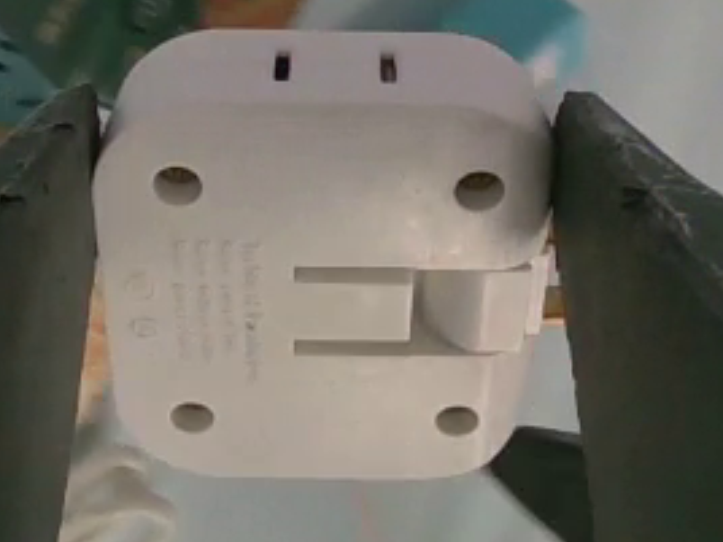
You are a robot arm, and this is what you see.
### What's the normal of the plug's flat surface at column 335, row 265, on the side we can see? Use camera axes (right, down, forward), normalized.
x=0.03, y=0.68, z=-0.73

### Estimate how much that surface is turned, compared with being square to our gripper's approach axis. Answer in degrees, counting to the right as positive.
2

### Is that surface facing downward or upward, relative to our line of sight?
down

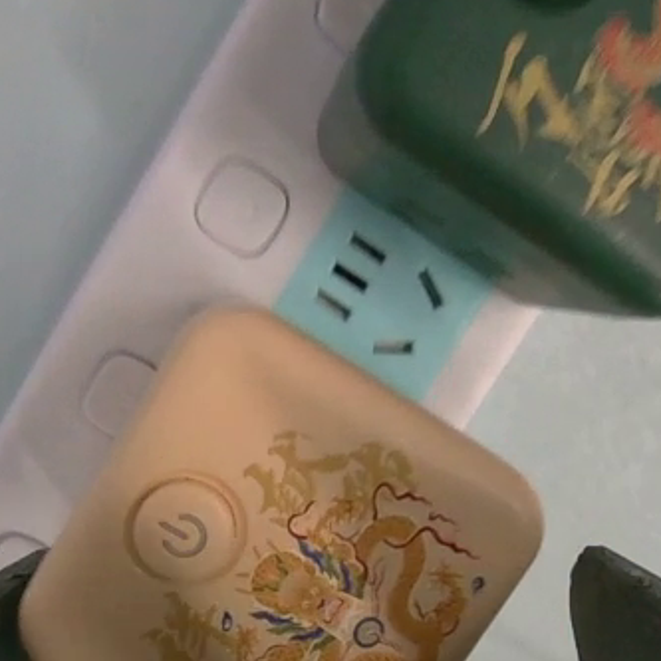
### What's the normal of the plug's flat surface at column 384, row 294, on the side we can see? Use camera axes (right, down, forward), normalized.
x=-0.01, y=0.02, z=-1.00

